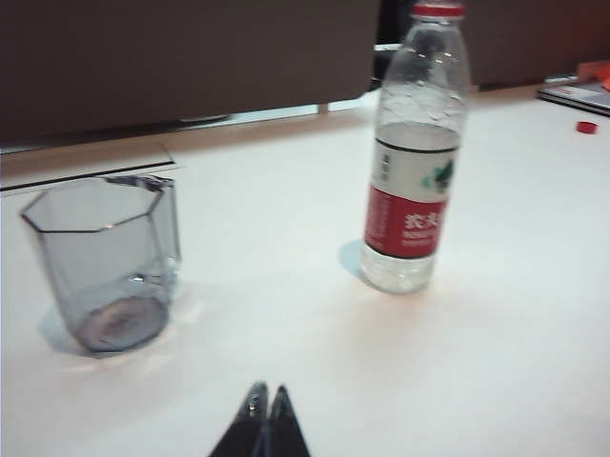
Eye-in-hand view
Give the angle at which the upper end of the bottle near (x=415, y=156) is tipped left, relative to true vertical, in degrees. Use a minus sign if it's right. 0
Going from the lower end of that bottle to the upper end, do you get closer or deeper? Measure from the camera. Closer
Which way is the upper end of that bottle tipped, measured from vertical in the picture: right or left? Right
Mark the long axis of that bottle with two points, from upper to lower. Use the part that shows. (x=438, y=0) and (x=395, y=292)
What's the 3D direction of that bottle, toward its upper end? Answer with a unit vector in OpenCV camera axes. (0.02, -0.88, -0.47)
